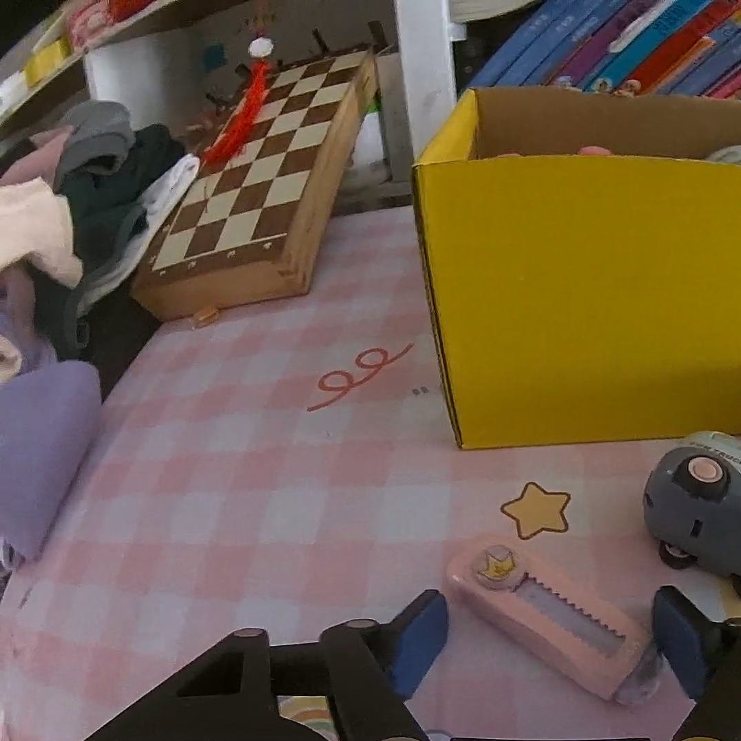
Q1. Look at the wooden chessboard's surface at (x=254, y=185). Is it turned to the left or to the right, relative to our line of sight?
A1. To the left

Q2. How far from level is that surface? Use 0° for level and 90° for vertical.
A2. 25 degrees

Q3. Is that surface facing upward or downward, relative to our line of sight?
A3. Upward

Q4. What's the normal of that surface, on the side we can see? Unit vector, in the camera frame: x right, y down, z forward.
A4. x=-0.33, y=-0.44, z=-0.84

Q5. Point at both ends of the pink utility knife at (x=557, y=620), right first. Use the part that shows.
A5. (x=656, y=688) and (x=460, y=548)

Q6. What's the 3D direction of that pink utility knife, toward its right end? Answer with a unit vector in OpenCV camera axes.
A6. x=0.57, y=0.35, z=-0.75

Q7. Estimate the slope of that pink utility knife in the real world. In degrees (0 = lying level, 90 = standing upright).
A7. 1 degree

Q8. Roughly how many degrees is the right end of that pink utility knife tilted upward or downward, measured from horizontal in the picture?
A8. Downward by 35 degrees

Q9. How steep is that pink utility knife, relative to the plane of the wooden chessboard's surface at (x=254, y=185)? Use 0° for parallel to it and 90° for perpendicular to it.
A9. 17 degrees

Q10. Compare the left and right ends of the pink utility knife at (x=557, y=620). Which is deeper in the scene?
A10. The left end

